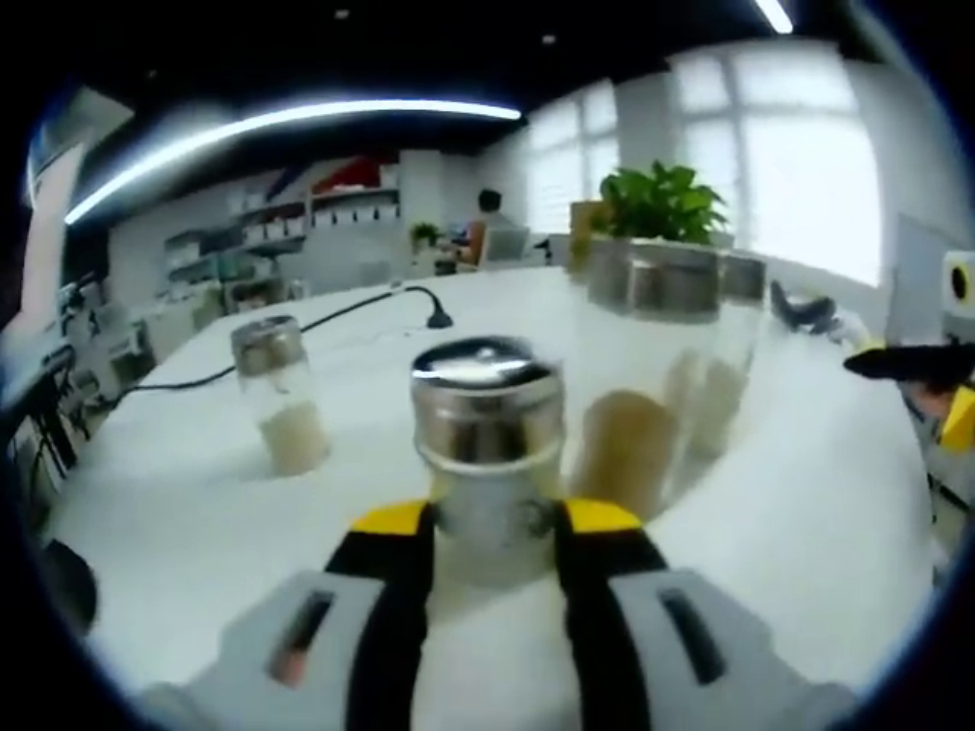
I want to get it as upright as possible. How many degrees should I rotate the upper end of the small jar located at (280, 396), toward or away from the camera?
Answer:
turn it toward the camera by 2°
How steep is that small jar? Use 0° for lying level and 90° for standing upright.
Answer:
87°
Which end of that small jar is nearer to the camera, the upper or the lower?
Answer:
upper
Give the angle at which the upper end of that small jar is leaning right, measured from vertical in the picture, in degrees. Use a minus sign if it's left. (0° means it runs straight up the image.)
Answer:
-19
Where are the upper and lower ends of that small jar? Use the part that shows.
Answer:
(258, 320) and (310, 470)
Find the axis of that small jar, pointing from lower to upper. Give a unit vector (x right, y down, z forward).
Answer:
(-0.08, -0.92, -0.38)
